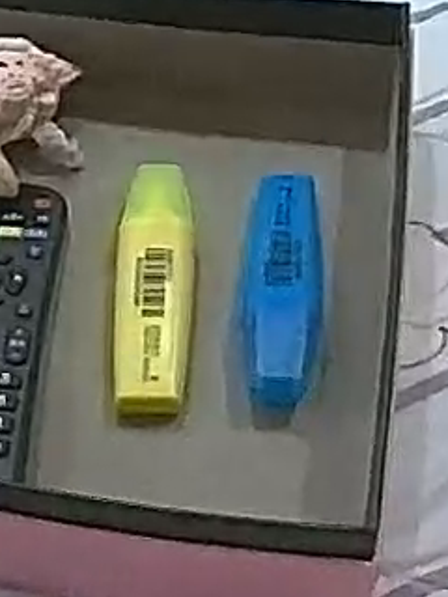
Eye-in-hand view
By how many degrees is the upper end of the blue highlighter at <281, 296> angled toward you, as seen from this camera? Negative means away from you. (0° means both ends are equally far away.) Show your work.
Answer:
Ends: upper <281, 173>; lower <279, 418>
Axis, lower to upper (right, down, forward): (0.04, -0.73, 0.69)
Result: -44
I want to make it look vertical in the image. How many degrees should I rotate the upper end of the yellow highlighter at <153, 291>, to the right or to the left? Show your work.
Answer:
Ends: upper <159, 162>; lower <146, 419>
Result: turn it left by 3°
